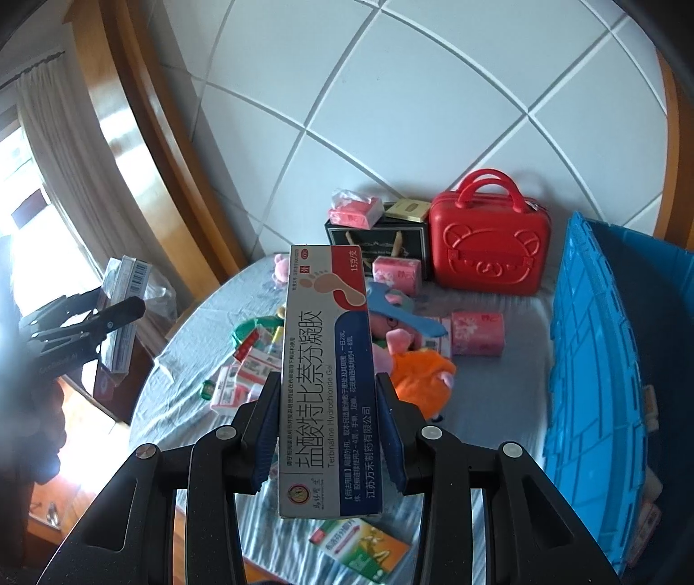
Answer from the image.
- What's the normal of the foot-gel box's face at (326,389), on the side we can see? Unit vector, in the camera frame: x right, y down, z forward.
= (0.09, -0.57, -0.82)
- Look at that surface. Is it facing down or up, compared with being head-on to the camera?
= up
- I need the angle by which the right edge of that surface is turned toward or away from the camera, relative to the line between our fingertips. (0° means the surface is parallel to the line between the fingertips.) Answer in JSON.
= {"direction": "away", "degrees": 2}
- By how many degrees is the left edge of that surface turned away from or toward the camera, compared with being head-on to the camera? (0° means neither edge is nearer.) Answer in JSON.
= {"direction": "toward", "degrees": 2}
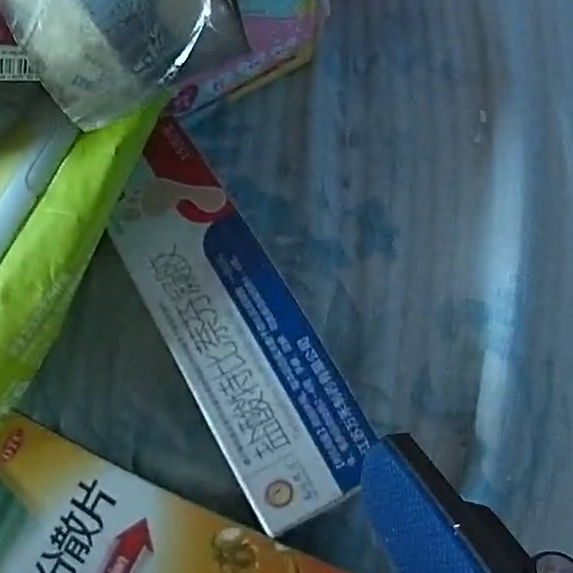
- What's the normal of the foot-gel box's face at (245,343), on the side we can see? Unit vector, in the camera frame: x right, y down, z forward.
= (0.04, -0.31, -0.95)
